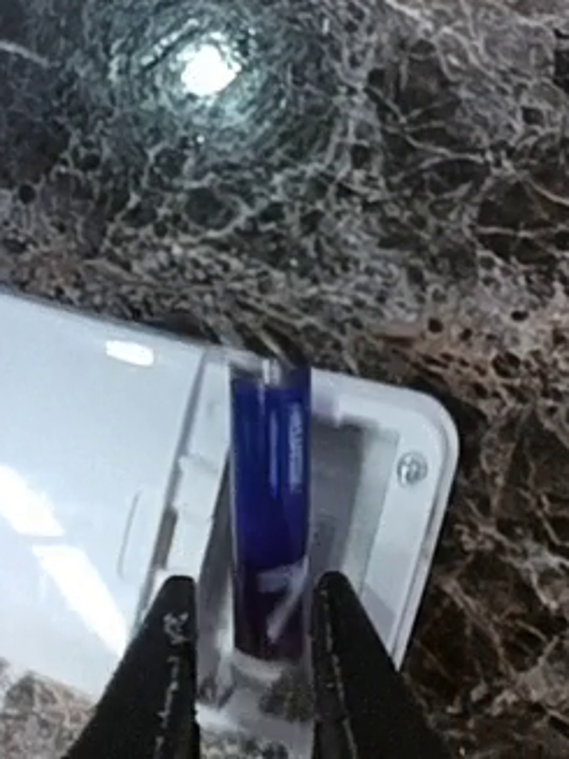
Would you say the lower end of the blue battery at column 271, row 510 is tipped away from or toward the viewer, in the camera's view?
Away
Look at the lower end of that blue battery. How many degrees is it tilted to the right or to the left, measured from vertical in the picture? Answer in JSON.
{"direction": "none", "degrees": 0}
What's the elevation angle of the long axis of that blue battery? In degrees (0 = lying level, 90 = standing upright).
15°
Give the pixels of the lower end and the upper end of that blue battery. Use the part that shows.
column 271, row 660 and column 271, row 360
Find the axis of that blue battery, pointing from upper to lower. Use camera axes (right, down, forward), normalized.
(0.00, 0.97, 0.26)
